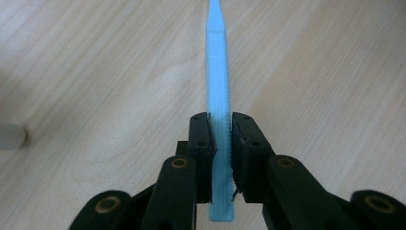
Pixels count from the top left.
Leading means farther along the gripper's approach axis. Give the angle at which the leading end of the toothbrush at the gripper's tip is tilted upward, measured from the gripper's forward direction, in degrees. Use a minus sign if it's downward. 56
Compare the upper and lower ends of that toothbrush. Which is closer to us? the lower end
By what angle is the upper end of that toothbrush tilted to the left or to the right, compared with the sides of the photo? 4 deg to the left
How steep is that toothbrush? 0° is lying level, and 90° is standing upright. 7 deg
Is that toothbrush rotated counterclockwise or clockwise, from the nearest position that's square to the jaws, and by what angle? 3 deg counterclockwise
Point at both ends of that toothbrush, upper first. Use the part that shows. 212,0 and 226,220
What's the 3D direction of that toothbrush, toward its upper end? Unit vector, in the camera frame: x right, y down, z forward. x=-0.04, y=-0.96, z=0.26
